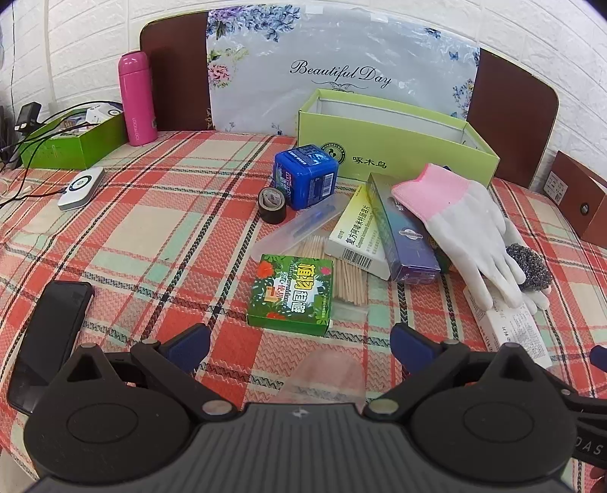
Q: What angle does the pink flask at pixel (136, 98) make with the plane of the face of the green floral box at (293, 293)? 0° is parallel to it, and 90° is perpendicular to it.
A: 78°
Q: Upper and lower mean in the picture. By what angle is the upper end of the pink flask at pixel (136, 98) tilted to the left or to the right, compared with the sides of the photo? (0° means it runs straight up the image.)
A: 7° left
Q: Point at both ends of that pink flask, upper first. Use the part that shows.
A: (132, 51) and (143, 144)
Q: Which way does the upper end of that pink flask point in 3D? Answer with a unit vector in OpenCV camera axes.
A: (0.05, -0.78, -0.63)
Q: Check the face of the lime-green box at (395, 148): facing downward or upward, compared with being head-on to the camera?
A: down
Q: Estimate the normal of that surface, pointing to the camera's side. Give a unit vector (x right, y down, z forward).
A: (-0.21, 0.68, -0.70)
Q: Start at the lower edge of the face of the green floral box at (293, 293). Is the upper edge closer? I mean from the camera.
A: nope
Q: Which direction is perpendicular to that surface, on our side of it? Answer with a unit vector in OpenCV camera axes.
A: (0.01, -0.64, -0.77)
